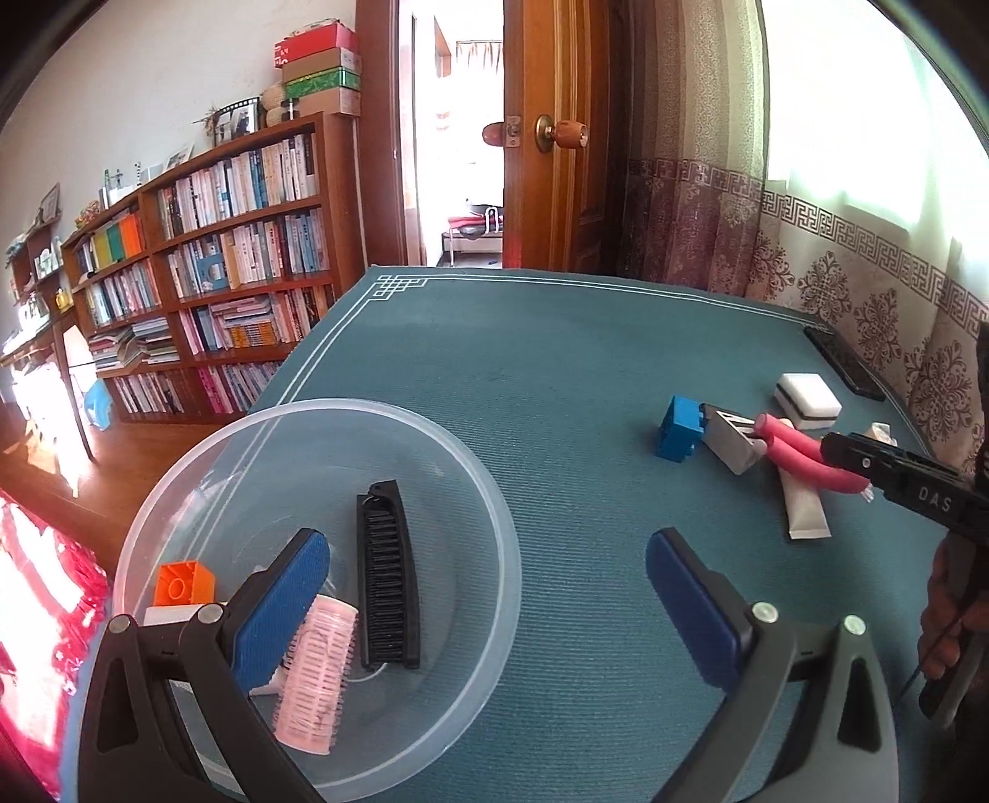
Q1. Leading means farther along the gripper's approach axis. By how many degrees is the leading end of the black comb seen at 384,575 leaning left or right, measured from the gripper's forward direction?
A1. left by 13°

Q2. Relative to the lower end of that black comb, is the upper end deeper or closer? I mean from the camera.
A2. deeper

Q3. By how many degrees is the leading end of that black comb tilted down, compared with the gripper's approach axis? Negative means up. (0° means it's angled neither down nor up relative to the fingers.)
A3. -26

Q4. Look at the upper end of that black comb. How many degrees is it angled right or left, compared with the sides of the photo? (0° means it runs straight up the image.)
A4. left by 4°

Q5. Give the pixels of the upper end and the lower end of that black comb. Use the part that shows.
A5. 380,480 and 393,669

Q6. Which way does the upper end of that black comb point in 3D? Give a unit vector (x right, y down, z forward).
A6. (-0.22, -0.60, 0.77)

